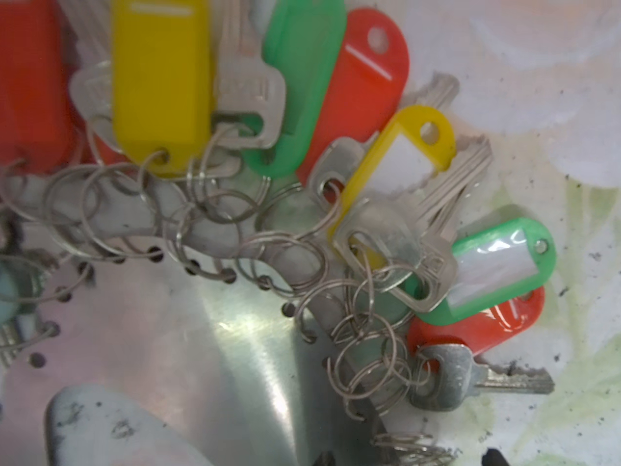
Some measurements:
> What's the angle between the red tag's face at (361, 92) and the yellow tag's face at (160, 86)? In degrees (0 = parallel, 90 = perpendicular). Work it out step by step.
Normal (right, down, forward): [0.04, 0.06, -1.00]
Other normal: [-0.18, -0.06, -0.98]
Result: 14°.
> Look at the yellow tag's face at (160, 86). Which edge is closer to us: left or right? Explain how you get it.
Normal (right, down, forward): [-0.18, -0.06, -0.98]
Result: The right edge.
